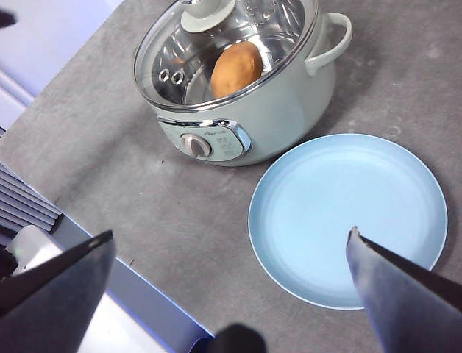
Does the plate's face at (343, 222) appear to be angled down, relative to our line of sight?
no

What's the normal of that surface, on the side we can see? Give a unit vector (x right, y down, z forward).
x=-0.37, y=-0.46, z=-0.81

